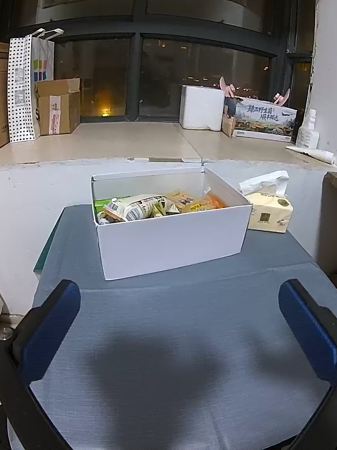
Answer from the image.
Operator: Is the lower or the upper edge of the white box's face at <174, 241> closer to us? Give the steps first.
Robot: Normal (right, down, forward): (0.33, 0.55, -0.77)
Result: The upper edge
